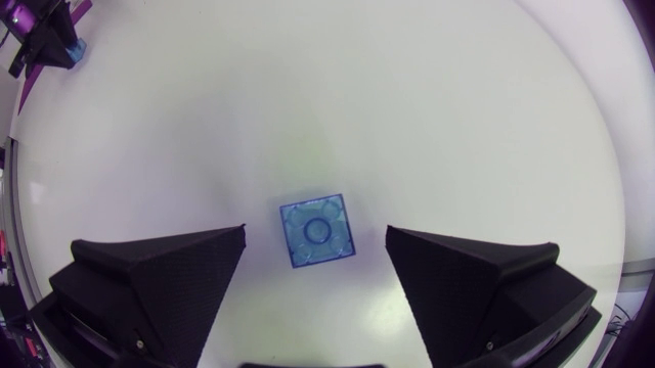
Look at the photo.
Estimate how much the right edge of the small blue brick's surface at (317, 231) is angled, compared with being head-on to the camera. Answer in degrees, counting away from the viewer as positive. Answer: 1
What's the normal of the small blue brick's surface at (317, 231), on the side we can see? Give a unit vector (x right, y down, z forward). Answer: x=0.05, y=-0.19, z=-0.98
